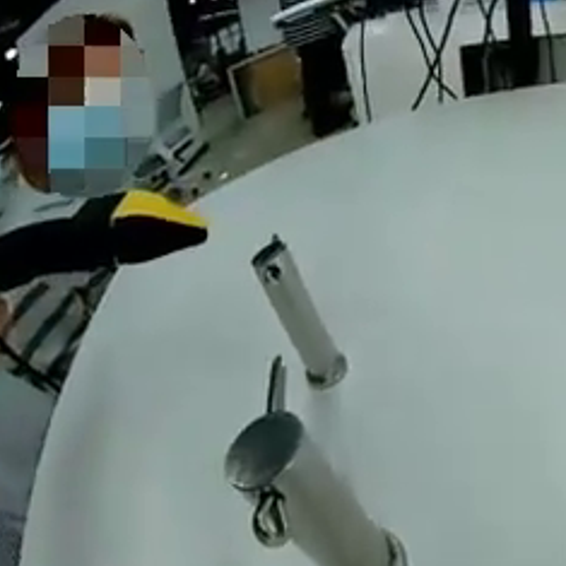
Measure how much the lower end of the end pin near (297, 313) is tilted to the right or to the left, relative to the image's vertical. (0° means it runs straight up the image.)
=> 27 deg to the right
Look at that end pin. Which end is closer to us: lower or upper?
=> The upper end
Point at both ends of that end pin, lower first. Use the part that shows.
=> (334, 384) and (264, 242)
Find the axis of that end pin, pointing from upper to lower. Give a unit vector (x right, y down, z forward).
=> x=0.42, y=0.78, z=0.47
